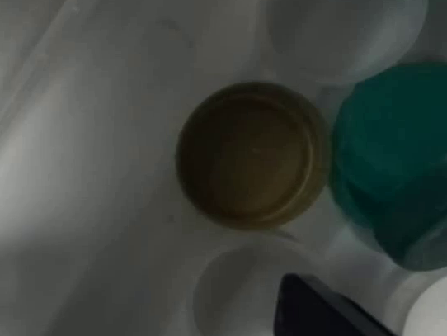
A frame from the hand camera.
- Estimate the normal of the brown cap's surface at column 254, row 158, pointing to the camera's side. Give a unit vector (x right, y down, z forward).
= x=0.19, y=-0.06, z=-0.98
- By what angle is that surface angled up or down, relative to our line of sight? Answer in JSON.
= {"direction": "up", "degrees": 5}
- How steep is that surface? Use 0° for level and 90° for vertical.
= 1°.
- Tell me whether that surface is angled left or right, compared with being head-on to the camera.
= Right.
